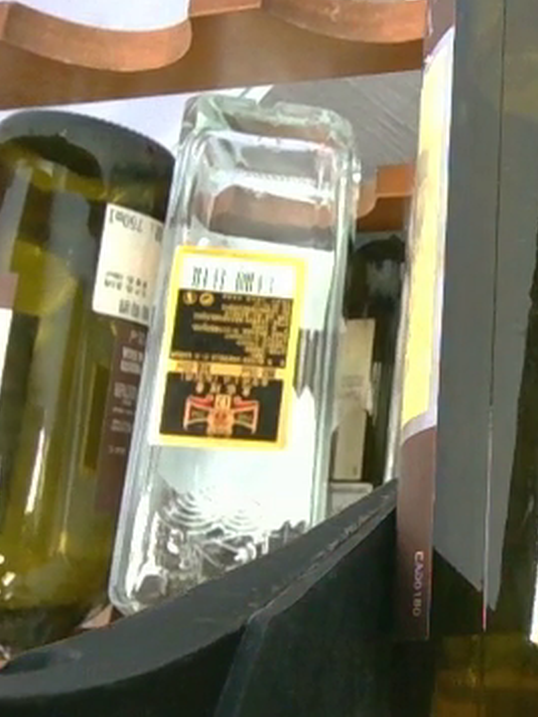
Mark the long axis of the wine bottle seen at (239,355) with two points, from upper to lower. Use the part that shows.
(278,96) and (201,616)
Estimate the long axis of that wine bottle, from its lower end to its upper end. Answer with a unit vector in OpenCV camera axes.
(0.13, -0.97, 0.21)
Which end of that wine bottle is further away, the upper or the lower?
upper
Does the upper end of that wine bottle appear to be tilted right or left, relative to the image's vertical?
right
